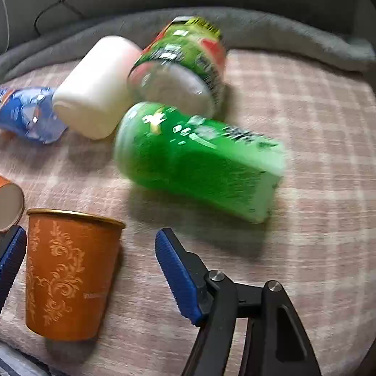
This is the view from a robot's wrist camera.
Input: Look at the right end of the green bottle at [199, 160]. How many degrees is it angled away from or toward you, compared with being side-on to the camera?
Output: 6° toward
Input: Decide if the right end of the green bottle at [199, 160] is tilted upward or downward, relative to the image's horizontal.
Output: Down
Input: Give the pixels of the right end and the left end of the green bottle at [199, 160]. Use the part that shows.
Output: [277, 191] and [117, 133]
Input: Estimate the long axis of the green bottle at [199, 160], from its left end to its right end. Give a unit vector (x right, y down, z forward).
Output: x=0.93, y=0.35, z=-0.10
